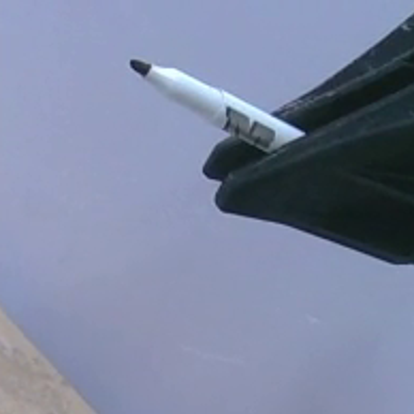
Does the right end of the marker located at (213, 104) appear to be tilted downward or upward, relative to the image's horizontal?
down

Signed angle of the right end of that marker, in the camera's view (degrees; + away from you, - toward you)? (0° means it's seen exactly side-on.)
37

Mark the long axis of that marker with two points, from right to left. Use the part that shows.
(295, 147) and (130, 61)

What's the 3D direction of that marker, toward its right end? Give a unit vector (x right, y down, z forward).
[0.71, 0.32, 0.63]

